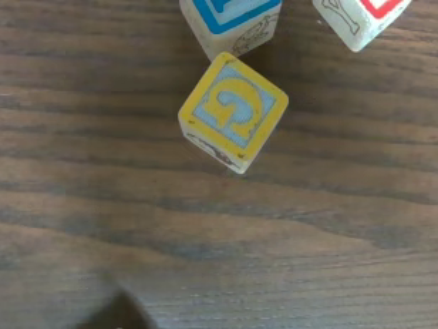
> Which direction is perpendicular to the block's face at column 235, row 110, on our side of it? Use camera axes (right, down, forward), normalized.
(0.02, -0.14, -0.99)
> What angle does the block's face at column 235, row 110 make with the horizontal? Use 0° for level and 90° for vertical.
1 degree
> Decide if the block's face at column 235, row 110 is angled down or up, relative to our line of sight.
up
